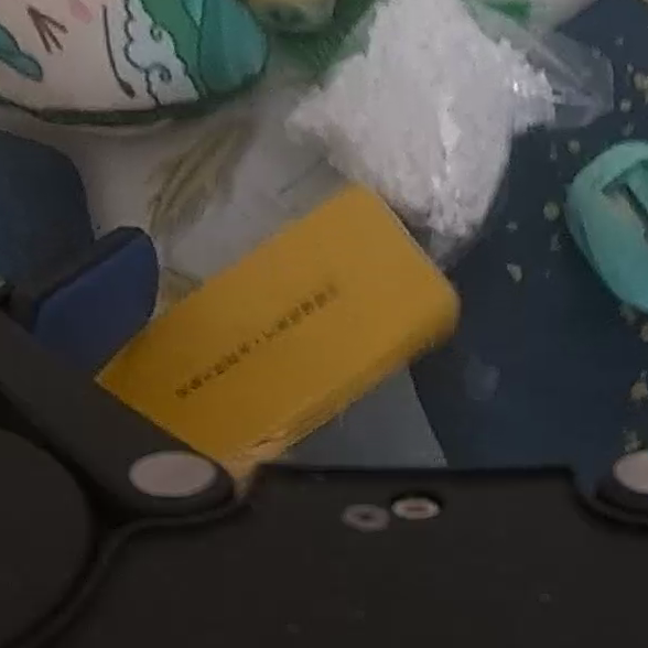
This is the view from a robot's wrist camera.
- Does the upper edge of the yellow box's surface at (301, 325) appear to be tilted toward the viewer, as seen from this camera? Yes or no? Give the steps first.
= Normal (right, down, forward): x=-0.08, y=-0.19, z=-0.98
Result: no
